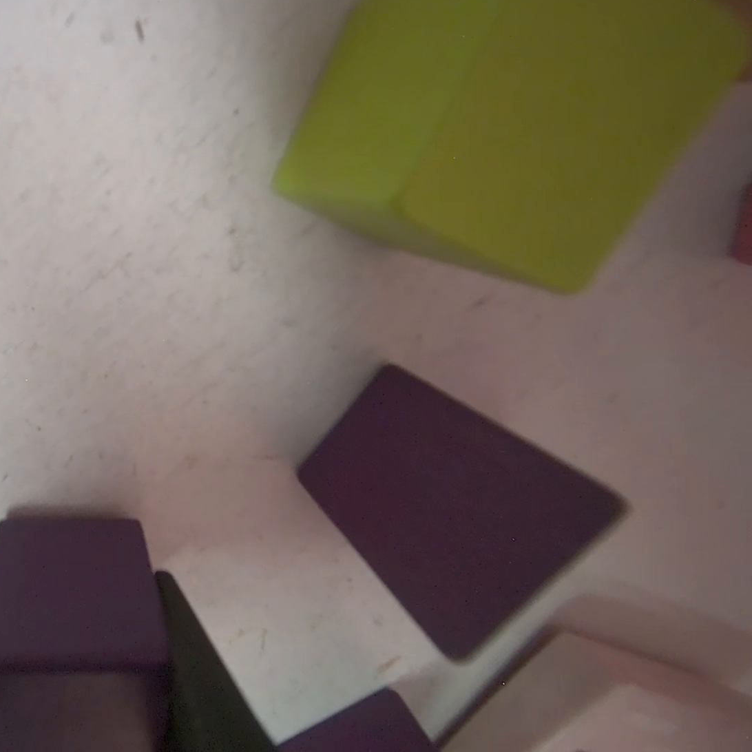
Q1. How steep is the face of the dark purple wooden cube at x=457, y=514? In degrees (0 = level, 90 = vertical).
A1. 80°

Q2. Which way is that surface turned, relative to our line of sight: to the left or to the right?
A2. to the left

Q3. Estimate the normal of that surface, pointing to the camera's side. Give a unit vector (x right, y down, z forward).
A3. (-0.45, -0.34, -0.83)

